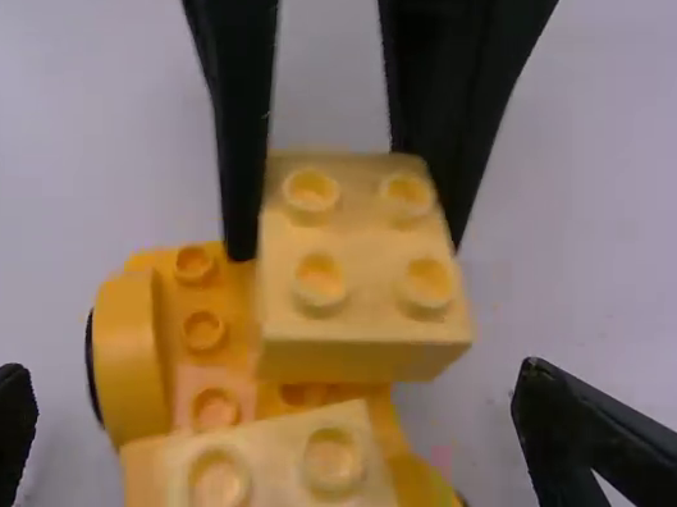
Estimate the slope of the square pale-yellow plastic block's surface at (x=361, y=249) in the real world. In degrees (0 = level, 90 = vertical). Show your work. Normal (right, down, forward): x=0.14, y=-0.48, z=-0.86
Up: x=0.10, y=-0.55, z=-0.83
Result: 5°
